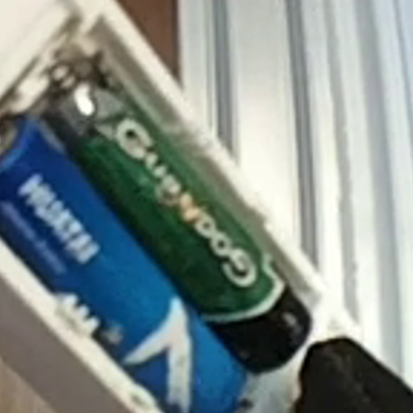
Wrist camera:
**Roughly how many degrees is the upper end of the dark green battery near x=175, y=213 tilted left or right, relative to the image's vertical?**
left by 38°

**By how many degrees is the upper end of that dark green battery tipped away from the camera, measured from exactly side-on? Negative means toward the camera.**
-27

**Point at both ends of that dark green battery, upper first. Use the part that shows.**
x=61, y=68 and x=289, y=358

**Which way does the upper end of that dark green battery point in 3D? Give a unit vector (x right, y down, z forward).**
(-0.55, -0.71, -0.45)

